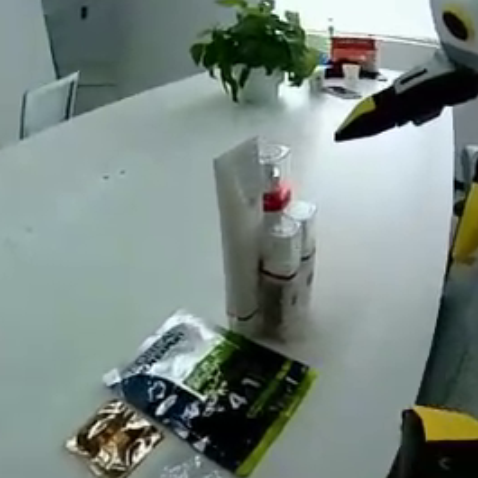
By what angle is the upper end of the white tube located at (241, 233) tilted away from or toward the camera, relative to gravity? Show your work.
Ends: upper (237, 138); lower (241, 329)
Axis, lower to upper (right, down, forward): (-0.02, -0.86, -0.50)
Up: (-0.04, -0.83, -0.55)
Result: 3° away from the camera
